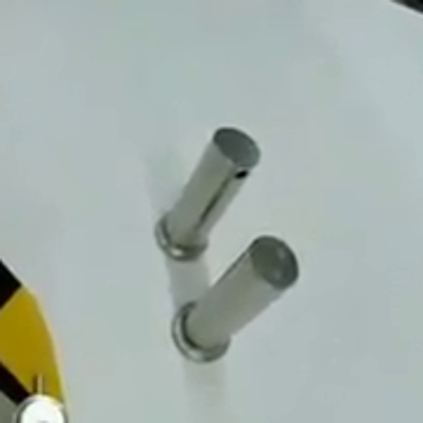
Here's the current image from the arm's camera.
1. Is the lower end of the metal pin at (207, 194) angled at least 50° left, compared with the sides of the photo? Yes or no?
no
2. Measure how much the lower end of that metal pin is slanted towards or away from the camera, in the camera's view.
away by 45°
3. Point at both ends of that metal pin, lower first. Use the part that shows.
(169, 255) and (243, 133)
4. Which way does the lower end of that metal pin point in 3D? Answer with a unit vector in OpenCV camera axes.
x=-0.39, y=0.58, z=0.71
